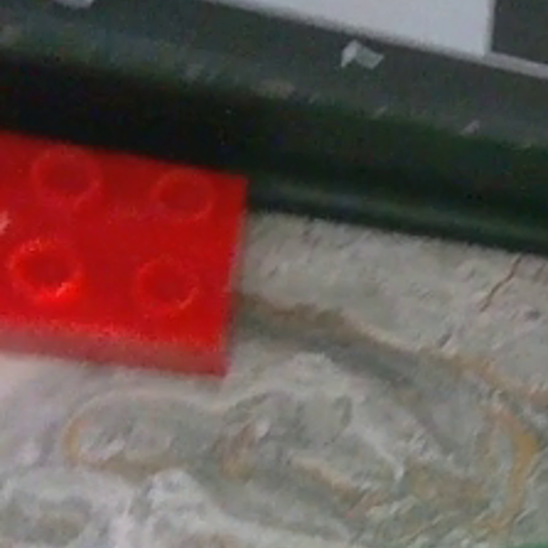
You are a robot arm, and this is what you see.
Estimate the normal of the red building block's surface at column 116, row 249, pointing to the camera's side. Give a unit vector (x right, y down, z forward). x=0.05, y=-0.30, z=-0.95
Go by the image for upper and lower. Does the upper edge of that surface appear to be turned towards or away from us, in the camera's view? away from us
